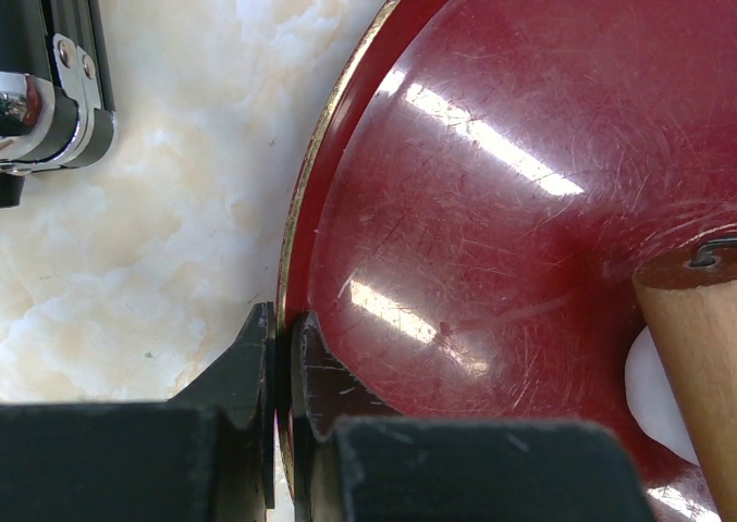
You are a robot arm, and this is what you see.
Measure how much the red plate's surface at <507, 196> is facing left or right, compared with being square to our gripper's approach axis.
1 degree right
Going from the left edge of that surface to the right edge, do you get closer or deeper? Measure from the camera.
deeper
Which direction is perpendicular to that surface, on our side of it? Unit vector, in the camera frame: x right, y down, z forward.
(0.19, 0.15, -0.97)
